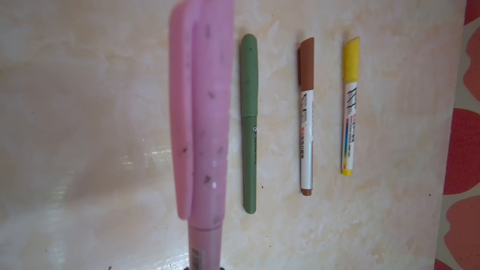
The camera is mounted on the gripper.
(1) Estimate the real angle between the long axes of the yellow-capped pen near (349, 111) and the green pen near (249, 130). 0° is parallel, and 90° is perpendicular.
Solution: 4°.
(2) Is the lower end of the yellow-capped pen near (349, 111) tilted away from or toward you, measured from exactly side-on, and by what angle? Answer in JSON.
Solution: {"direction": "away", "degrees": 1}
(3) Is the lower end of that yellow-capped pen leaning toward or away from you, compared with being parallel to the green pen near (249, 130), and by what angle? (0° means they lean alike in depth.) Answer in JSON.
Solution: {"direction": "away", "degrees": 3}
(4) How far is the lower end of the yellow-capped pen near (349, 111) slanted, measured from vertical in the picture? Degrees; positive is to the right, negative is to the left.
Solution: -1
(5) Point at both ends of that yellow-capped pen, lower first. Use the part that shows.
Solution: (348, 175) and (351, 38)
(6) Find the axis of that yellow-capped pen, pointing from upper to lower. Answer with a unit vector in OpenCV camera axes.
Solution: x=0.09, y=0.99, z=0.06
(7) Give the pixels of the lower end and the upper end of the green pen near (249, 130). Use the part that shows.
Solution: (249, 213) and (248, 33)
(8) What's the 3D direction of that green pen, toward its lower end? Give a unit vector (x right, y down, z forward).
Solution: x=0.03, y=1.00, z=0.03
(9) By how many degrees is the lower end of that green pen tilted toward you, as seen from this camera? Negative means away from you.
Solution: -1
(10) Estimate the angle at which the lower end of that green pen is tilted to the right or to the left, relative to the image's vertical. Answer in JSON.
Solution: {"direction": "none", "degrees": 0}
